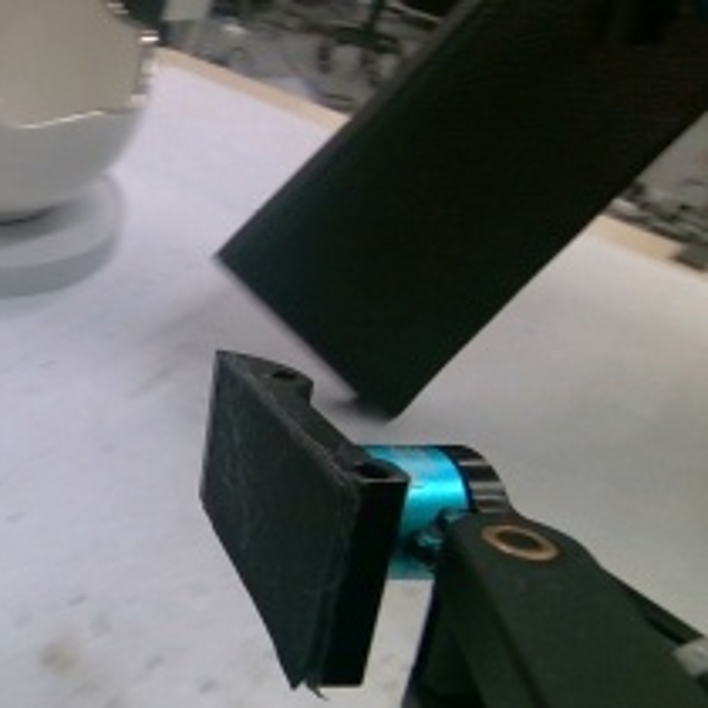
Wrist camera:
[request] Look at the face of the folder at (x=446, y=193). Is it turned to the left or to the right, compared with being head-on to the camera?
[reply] right
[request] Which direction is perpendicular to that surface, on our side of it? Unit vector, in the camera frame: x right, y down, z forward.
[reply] (0.19, 0.26, -0.95)
